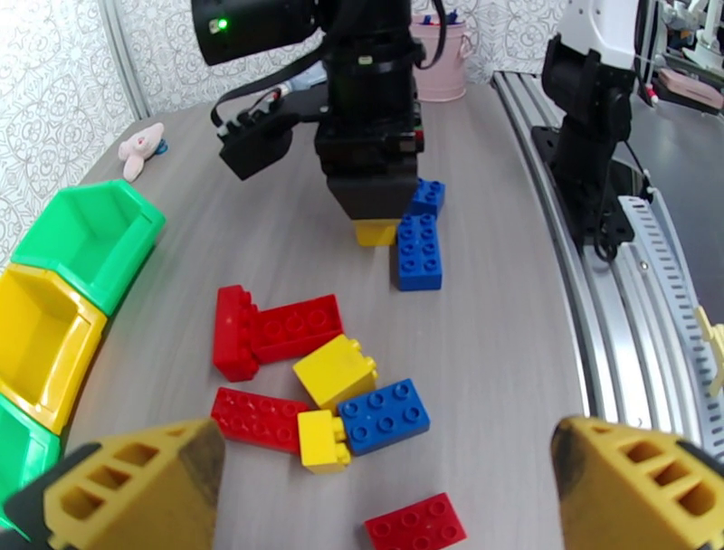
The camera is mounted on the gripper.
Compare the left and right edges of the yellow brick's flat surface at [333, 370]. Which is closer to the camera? right
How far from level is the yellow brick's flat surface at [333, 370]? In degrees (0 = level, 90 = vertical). 2 deg
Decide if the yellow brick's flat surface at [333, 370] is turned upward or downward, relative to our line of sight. up
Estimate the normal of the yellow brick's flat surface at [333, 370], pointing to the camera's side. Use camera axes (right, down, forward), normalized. (-0.11, -0.60, -0.79)
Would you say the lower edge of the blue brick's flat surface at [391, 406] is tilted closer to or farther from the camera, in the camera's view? closer
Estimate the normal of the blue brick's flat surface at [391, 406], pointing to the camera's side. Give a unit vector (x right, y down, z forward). (-0.07, -0.59, -0.81)
